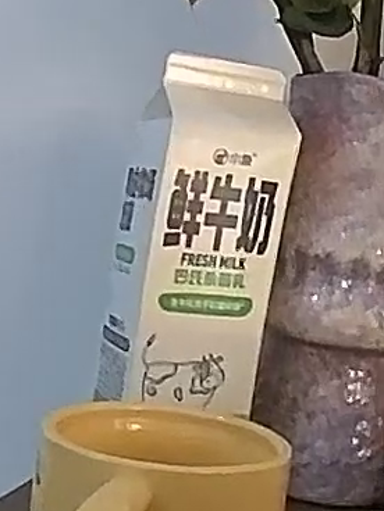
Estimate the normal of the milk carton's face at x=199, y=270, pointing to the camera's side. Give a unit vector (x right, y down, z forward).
(0.32, 0.10, -0.94)
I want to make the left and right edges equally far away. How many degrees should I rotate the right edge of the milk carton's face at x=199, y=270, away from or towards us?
Turn it 19 deg towards us.
